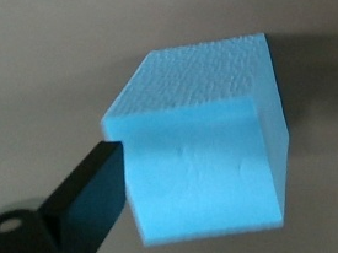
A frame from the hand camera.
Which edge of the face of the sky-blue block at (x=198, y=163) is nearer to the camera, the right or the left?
Right
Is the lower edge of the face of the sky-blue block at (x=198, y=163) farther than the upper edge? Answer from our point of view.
Yes
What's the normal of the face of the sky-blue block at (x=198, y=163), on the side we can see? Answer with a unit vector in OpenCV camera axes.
[-0.23, 0.53, -0.81]
